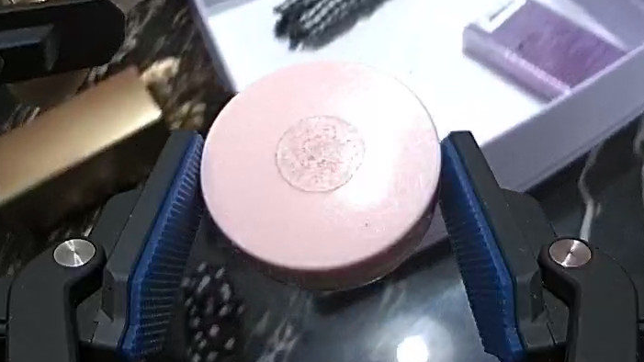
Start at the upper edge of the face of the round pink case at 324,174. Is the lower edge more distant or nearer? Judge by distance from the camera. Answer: Nearer.
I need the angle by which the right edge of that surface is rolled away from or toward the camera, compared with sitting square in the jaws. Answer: Toward the camera by 6°.
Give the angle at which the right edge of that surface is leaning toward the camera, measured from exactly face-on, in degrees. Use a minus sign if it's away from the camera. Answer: 6
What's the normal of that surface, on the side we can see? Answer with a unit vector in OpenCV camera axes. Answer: [-0.10, -0.39, -0.92]
